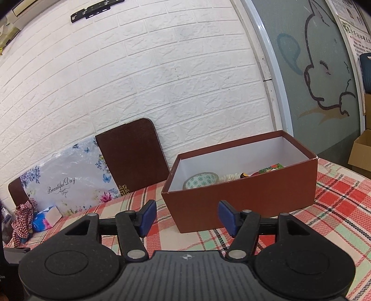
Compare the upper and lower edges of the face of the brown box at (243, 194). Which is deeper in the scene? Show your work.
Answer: Normal (right, down, forward): [-0.13, 0.39, -0.91]
Result: Lower.
